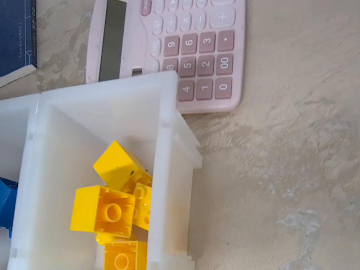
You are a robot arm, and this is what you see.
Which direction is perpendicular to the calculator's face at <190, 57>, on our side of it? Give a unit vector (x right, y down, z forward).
(-0.24, -0.41, -0.88)

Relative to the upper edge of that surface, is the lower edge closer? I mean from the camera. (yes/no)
yes

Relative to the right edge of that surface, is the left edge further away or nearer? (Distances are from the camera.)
further away

